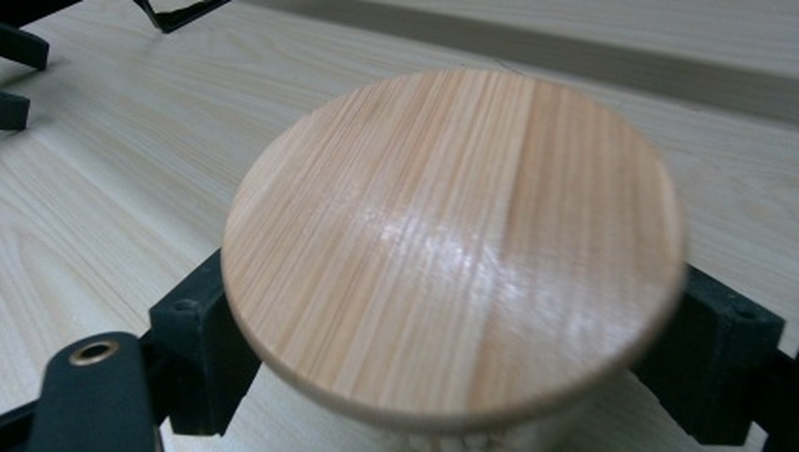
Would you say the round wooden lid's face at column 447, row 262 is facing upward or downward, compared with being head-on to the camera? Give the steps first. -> Normal (right, down, forward): x=-0.13, y=-0.62, z=-0.78
Result: up
